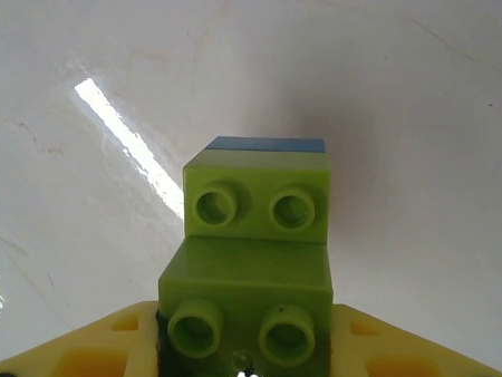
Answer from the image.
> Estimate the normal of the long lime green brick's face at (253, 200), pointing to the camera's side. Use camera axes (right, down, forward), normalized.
(-0.11, 0.15, -0.98)
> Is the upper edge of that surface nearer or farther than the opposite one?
nearer
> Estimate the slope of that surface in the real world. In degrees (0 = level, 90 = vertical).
9°
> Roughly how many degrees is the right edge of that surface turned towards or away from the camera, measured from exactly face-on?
towards by 6°
